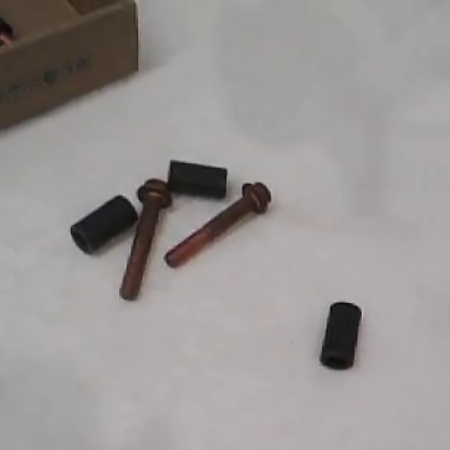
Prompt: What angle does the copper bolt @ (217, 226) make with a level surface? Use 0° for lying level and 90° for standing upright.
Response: 2 deg

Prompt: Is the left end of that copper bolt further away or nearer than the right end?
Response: Nearer

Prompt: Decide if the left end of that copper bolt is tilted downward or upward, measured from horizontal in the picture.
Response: Down

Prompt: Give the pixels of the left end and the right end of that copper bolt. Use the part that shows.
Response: (167, 264) and (268, 189)

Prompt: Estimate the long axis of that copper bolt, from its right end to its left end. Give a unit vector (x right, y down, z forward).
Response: [-0.72, 0.54, -0.43]

